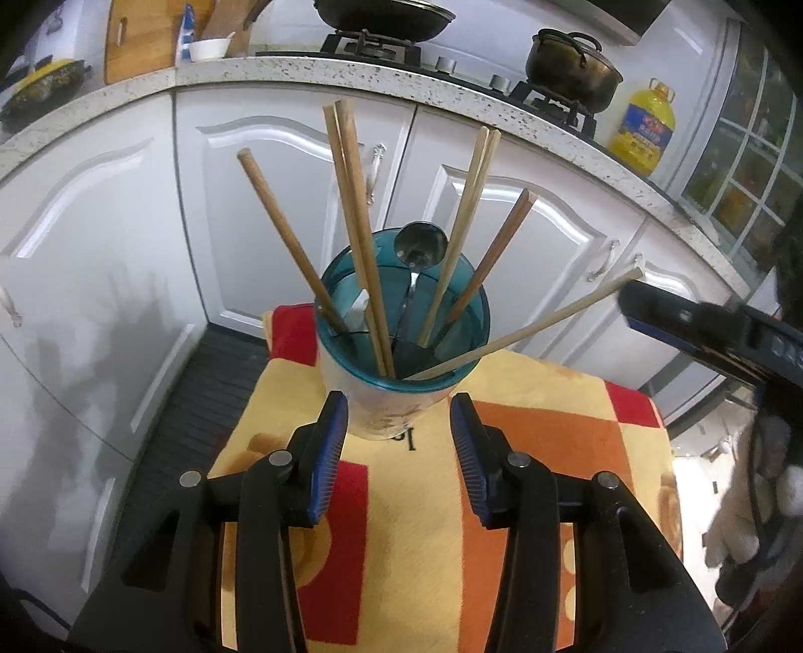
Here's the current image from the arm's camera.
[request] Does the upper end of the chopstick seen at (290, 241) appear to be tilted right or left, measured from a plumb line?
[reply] left
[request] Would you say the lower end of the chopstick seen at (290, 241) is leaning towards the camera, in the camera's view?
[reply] no
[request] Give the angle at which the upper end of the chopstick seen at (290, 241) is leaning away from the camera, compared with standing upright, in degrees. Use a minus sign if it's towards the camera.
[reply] -13
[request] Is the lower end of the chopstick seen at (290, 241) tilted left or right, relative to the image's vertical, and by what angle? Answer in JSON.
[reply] {"direction": "right", "degrees": 29}
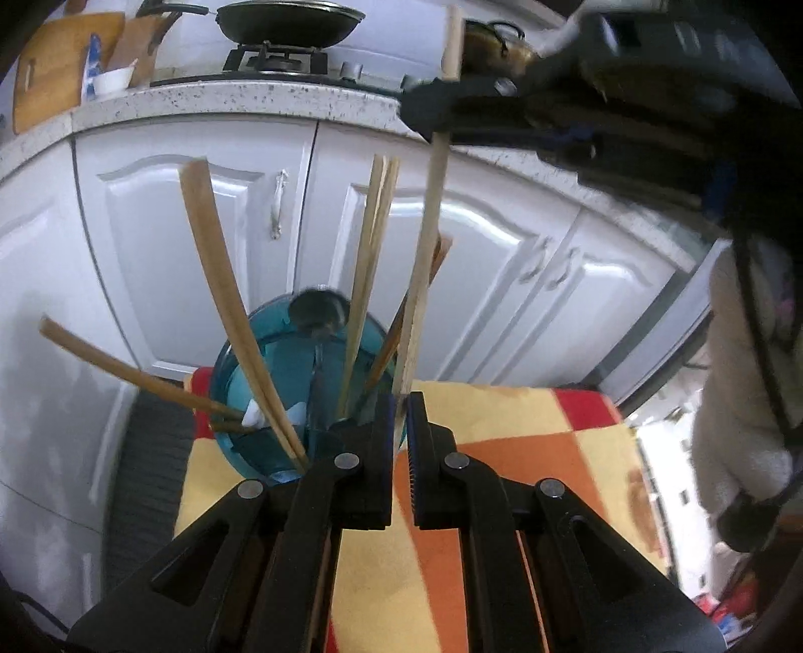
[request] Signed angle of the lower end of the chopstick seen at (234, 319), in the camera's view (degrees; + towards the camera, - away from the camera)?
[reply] -30
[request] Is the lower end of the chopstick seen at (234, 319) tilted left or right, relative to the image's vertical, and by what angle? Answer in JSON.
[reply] {"direction": "right", "degrees": 20}
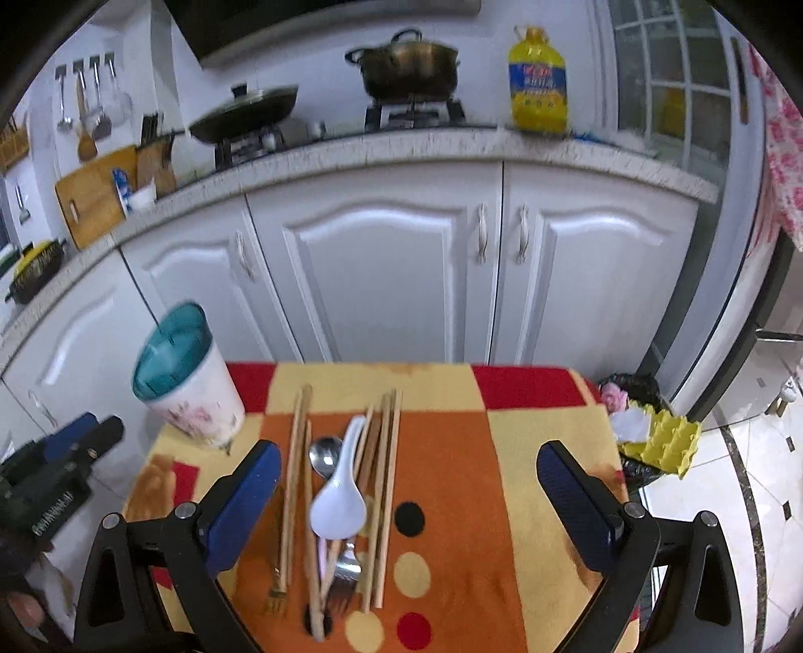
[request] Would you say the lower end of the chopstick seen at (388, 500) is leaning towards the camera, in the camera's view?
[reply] yes
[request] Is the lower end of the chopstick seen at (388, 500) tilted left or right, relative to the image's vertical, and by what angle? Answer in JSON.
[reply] {"direction": "left", "degrees": 5}
